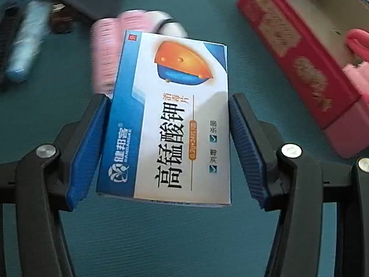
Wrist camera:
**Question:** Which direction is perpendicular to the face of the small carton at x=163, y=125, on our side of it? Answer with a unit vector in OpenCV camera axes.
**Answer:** (0.19, -0.31, -0.93)

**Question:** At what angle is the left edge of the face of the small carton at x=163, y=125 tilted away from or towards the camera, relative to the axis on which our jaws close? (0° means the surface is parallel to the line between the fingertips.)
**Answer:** 7 deg towards the camera

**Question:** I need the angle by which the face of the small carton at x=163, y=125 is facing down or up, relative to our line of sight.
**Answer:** 21 deg up

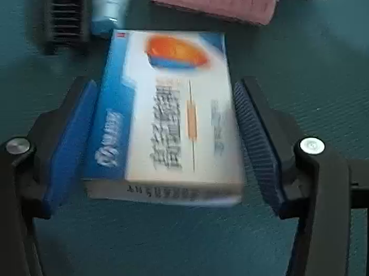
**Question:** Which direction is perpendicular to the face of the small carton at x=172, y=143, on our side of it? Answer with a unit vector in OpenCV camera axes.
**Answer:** (0.22, -0.39, -0.89)

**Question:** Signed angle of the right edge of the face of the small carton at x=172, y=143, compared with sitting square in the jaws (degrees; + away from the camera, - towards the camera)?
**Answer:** 9

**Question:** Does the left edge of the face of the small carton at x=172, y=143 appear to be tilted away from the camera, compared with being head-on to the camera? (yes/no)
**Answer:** no

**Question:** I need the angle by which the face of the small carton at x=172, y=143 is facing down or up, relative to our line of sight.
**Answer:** 22 deg up

